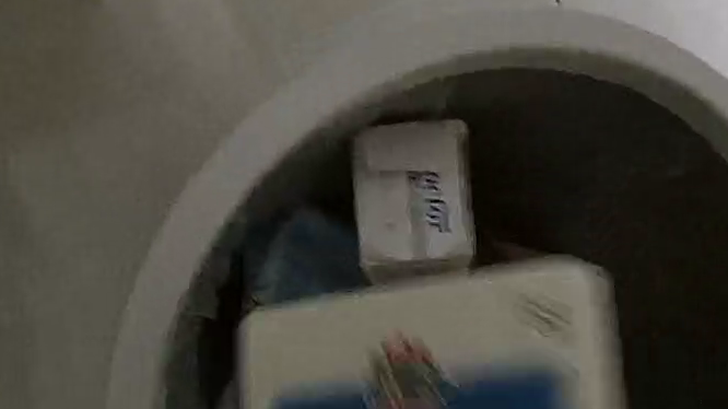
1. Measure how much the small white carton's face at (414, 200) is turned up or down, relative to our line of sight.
12° up.
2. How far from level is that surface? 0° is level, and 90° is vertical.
18°.
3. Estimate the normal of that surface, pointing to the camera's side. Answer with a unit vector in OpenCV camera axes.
[0.00, -0.20, -0.98]
